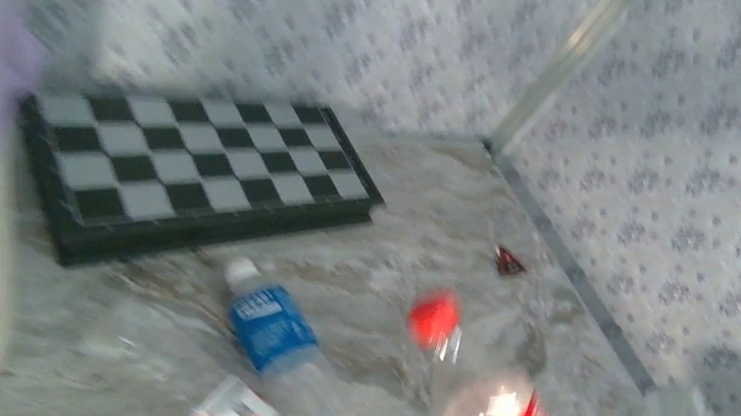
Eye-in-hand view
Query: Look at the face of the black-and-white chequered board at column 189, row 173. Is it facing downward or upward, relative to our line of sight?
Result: Upward
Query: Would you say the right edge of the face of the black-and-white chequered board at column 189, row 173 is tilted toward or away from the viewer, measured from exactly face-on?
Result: Away from the viewer
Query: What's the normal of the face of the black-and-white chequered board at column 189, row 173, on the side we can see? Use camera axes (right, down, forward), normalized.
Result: [0.42, -0.62, -0.66]
